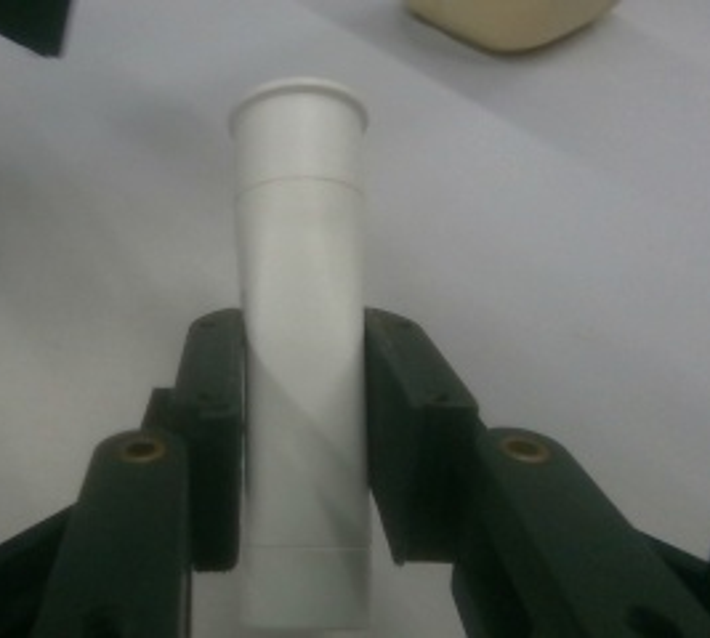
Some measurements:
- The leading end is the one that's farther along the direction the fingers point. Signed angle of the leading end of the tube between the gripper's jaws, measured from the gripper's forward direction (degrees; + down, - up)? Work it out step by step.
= Ends: upper 298,78; lower 306,630
Axis, lower to upper (right, down, forward): x=-0.02, y=-0.99, z=0.12
Fingers: x=-0.18, y=-0.31, z=0.94
Result: -65
